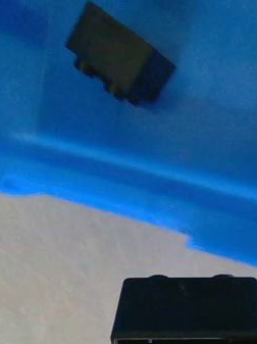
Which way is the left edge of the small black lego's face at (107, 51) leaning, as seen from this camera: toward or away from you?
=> away
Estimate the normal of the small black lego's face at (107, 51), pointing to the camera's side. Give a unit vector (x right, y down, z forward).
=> (-0.37, 0.01, -0.93)
